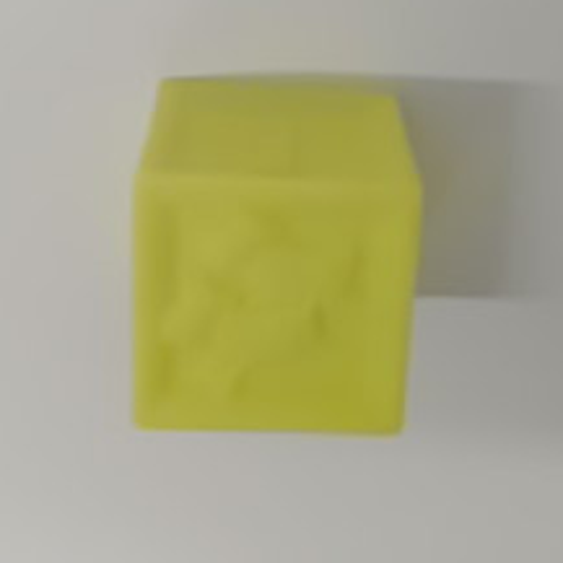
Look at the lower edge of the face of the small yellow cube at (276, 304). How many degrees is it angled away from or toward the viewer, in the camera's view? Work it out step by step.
Normal (right, down, forward): (0.00, 0.43, -0.90)
Result: away by 27°
